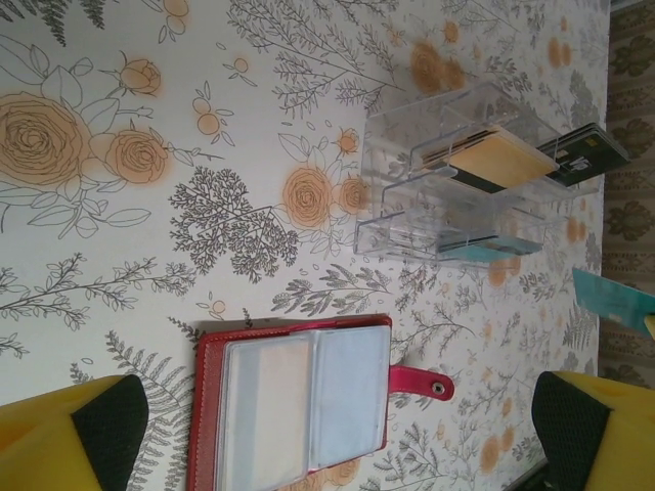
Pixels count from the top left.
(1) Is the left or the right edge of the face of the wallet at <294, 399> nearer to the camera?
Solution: Left.
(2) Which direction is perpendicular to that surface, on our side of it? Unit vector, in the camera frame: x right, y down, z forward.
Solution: x=0.63, y=0.02, z=-0.78
